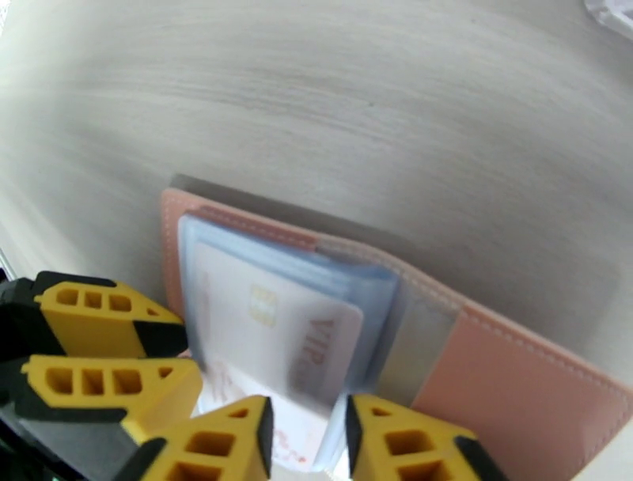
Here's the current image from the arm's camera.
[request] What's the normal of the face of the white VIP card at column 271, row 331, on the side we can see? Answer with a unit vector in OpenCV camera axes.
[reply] (-0.43, 0.26, -0.86)
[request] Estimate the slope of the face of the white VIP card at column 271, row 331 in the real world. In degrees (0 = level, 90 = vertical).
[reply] 3°.
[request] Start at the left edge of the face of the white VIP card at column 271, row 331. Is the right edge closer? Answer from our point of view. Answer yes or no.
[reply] Yes.
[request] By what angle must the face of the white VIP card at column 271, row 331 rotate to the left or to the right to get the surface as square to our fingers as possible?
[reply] Turn it 26° right.
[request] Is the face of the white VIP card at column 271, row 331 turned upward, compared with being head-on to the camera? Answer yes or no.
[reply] No.
